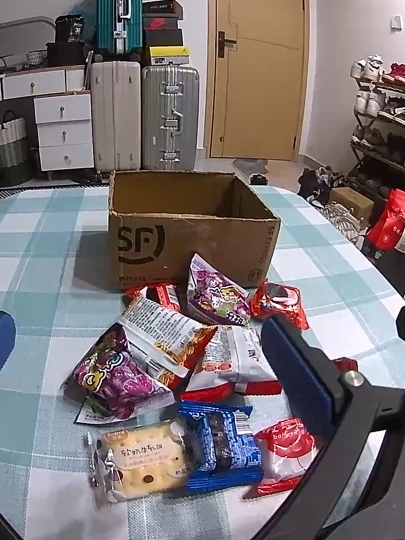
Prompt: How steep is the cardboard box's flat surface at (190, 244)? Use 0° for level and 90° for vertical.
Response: 88 degrees.

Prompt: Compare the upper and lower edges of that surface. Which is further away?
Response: Lower.

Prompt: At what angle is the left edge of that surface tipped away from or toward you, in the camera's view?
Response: 7 degrees toward.

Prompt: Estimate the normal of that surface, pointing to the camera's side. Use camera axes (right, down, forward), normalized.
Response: [0.14, 0.59, -0.80]

